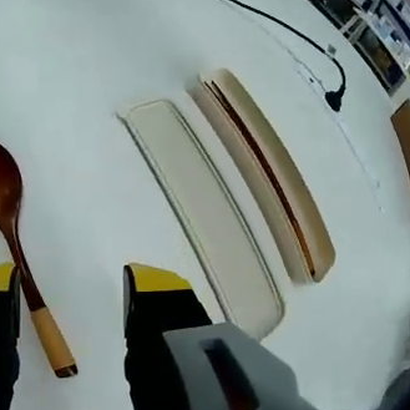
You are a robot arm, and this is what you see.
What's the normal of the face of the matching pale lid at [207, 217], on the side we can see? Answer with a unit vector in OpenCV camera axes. [0.46, -0.31, -0.83]
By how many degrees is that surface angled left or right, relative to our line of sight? right by 29°
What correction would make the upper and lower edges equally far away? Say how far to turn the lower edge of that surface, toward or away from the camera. turn it away from the camera by 17°
